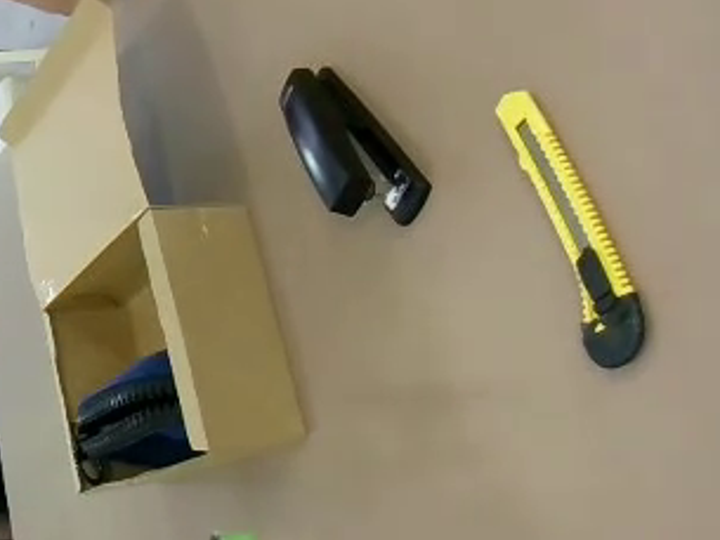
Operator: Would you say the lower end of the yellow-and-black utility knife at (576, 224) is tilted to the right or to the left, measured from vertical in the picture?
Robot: To the right.
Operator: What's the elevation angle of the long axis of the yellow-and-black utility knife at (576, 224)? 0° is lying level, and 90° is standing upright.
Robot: 2°.
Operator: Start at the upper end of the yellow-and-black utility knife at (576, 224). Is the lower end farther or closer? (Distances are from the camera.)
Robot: Closer.
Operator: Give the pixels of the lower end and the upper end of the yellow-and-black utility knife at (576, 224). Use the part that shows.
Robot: (633, 360) and (510, 93)
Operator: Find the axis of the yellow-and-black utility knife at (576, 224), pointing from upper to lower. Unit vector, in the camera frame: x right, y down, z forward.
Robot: [0.34, 0.88, -0.33]
